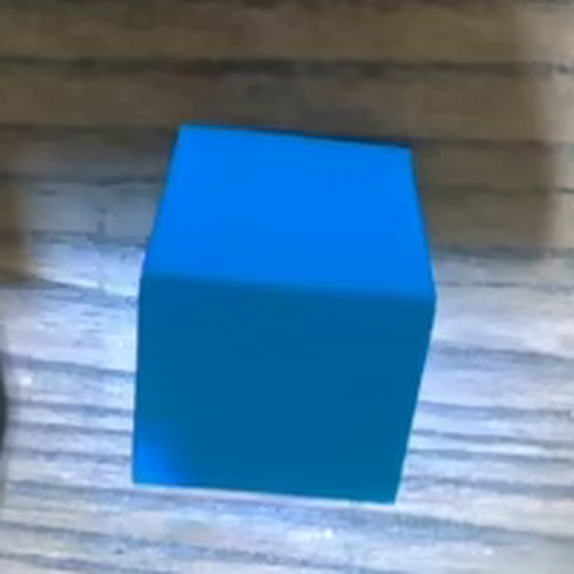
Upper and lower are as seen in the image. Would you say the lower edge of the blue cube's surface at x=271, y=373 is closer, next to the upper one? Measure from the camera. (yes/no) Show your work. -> Normal (right, down, forward): (0.00, 0.53, -0.85)
Result: No
